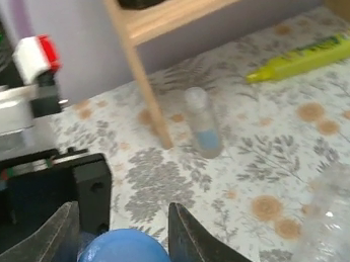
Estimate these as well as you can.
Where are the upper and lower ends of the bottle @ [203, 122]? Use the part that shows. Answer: [193, 87] and [212, 158]
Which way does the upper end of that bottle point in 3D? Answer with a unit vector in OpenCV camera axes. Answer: (-0.26, -0.76, -0.59)
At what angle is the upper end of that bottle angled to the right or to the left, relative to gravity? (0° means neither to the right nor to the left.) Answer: to the right by 1 deg
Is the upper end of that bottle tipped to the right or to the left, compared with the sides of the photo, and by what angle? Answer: to the left by 15 deg
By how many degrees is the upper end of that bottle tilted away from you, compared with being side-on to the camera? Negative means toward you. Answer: -37
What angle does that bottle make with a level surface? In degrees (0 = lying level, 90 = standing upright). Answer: 82 deg
